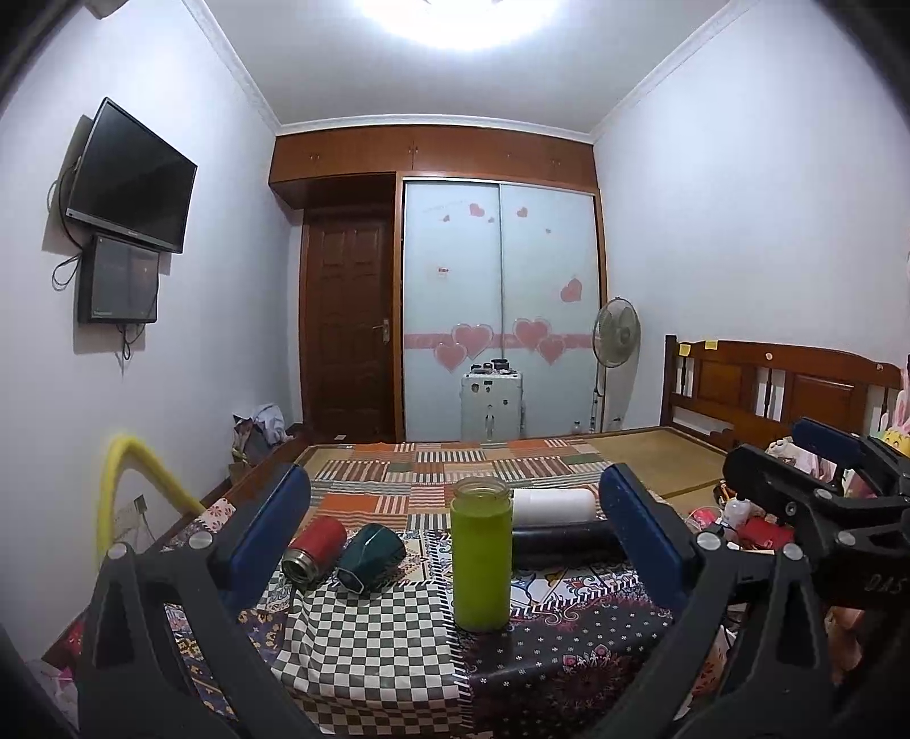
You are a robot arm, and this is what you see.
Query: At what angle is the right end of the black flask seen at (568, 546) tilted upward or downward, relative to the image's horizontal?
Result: 5° up
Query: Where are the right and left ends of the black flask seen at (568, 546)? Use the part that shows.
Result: (625, 540) and (512, 549)
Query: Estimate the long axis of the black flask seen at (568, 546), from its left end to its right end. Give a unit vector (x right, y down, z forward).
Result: [1.00, 0.00, -0.08]
